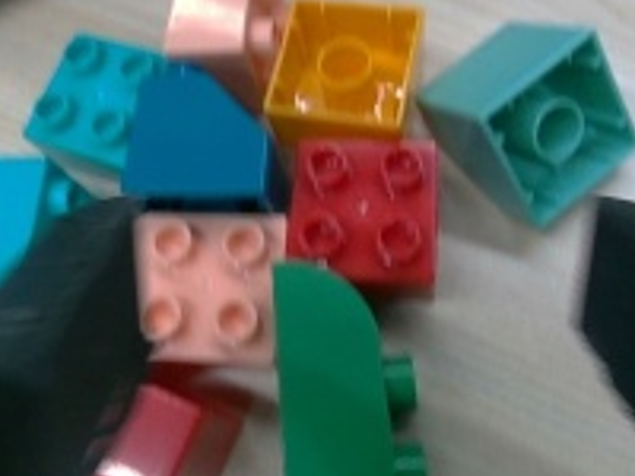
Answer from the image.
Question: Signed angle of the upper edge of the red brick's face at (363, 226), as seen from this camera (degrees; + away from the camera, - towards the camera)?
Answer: 16

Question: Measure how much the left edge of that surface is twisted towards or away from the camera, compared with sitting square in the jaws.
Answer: 7 deg away from the camera.

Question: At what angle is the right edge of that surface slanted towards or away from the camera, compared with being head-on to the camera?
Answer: 2 deg towards the camera.

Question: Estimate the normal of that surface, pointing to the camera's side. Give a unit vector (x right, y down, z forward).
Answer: x=-0.10, y=-0.27, z=-0.96

